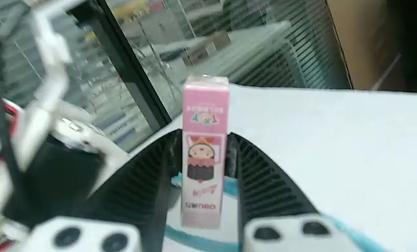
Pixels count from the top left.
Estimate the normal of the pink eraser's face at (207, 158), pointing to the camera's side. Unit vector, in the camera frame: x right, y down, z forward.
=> x=-0.10, y=0.40, z=-0.91
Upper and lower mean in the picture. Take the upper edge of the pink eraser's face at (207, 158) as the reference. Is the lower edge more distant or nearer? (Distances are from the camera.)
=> more distant
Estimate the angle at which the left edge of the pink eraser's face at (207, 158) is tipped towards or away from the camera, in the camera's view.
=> away from the camera by 7°
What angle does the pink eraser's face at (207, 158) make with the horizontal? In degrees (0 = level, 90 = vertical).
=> 83°
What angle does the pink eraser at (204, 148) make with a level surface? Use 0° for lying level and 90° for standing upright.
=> 65°
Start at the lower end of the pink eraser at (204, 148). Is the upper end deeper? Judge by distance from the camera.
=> no
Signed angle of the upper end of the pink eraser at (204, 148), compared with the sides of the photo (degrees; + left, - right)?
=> -1
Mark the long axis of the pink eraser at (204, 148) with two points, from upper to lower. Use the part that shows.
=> (204, 75) and (203, 228)
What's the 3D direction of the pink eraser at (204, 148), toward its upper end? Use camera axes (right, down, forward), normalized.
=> x=0.01, y=-0.91, z=-0.41
